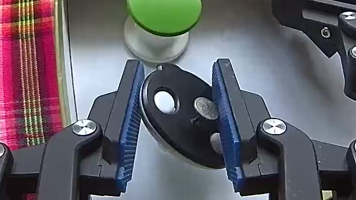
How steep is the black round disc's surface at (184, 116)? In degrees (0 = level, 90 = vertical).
21 degrees
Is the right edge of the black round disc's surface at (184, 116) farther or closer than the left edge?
farther
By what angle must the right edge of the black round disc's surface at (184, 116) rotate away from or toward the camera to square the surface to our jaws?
turn it toward the camera by 27 degrees
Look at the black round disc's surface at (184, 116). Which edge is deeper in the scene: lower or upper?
upper
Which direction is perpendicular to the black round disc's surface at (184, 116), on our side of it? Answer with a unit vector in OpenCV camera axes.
(0.46, -0.46, -0.76)
